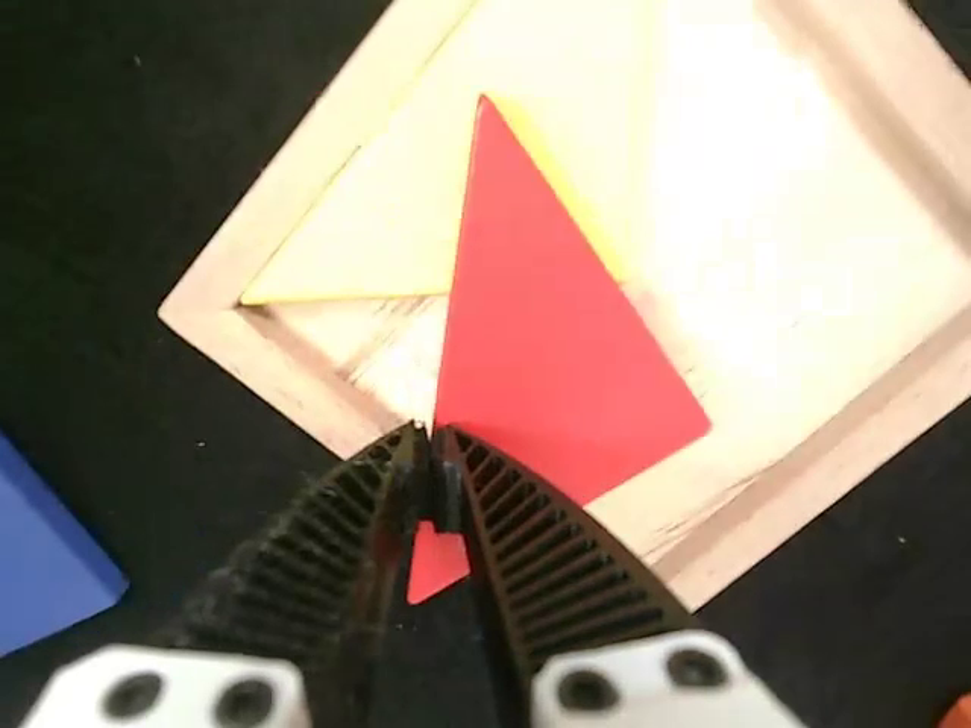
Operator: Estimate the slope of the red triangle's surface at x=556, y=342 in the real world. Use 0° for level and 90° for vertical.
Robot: 1°
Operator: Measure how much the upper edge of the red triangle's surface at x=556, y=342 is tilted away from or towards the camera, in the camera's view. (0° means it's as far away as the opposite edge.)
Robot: 20° towards
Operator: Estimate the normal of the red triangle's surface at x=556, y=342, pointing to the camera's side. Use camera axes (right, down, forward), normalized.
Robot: (0.04, 0.37, -0.93)
